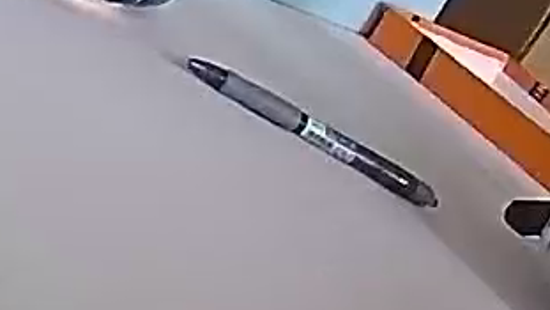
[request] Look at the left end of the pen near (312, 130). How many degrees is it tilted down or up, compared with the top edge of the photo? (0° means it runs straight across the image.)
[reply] 30 degrees up
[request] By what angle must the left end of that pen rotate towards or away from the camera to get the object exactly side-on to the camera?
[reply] Turn it 26 degrees away from the camera
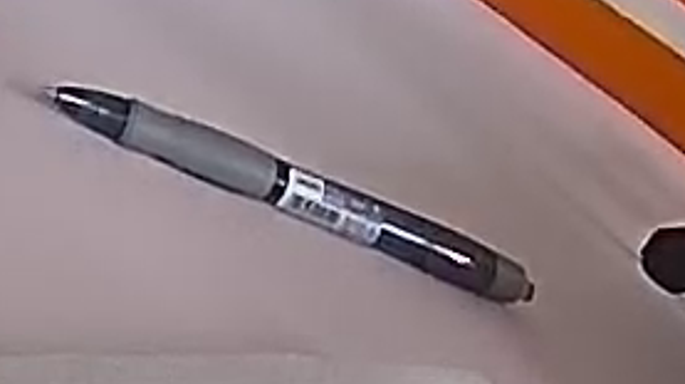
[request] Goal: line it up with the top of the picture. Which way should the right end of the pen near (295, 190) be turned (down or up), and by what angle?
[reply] Turn it 23 degrees up
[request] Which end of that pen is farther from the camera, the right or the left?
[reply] Right
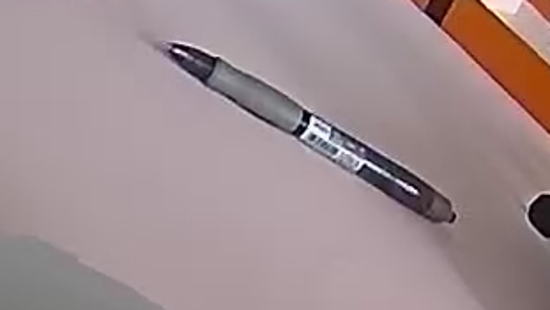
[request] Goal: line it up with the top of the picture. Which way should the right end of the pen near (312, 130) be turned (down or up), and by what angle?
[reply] Turn it 31 degrees up
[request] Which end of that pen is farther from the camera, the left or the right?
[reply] Right
